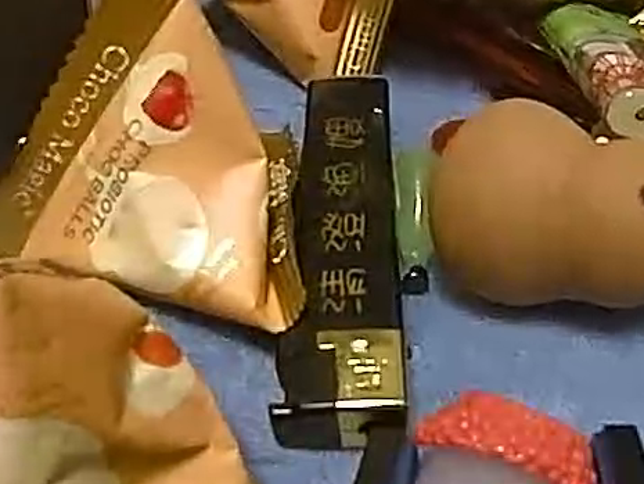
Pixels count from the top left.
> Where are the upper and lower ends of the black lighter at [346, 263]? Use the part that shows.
[346, 75] and [351, 450]
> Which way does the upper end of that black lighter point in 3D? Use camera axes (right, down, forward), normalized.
x=0.01, y=-0.75, z=0.66
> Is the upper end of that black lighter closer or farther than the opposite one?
farther
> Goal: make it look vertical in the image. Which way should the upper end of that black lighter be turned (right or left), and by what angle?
turn it right by 1 degree
